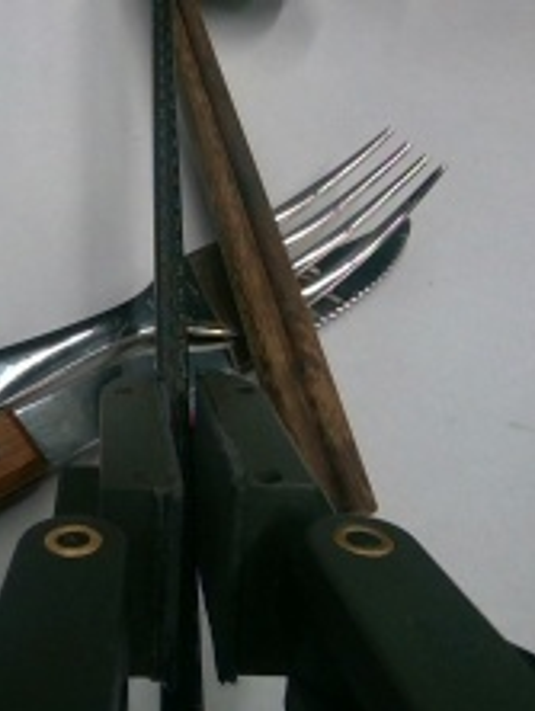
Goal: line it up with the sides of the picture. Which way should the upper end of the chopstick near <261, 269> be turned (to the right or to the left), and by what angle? Turn it right by 18°
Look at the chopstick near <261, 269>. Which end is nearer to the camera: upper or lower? Lower
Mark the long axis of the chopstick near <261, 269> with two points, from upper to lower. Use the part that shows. <172, 4> and <343, 518>
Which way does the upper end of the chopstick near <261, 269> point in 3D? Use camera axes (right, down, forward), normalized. [-0.26, -0.84, 0.47]
